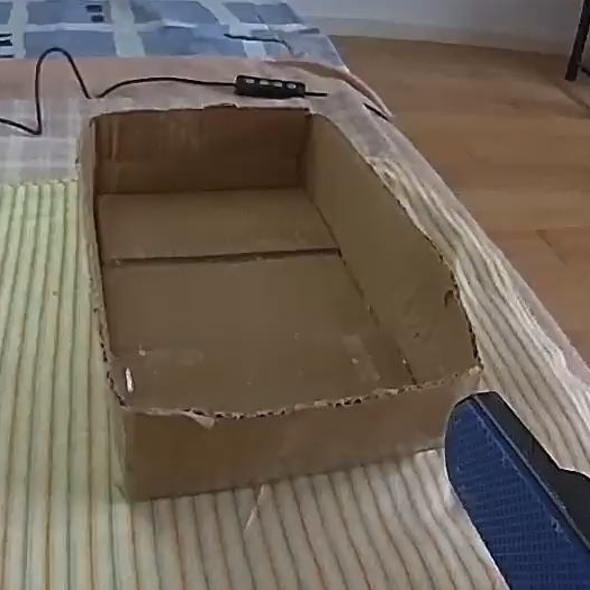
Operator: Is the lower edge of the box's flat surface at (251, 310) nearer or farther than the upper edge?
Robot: nearer
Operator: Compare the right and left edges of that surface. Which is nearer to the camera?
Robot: the left edge
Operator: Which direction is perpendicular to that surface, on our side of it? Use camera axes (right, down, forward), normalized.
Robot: (0.14, -0.77, -0.63)
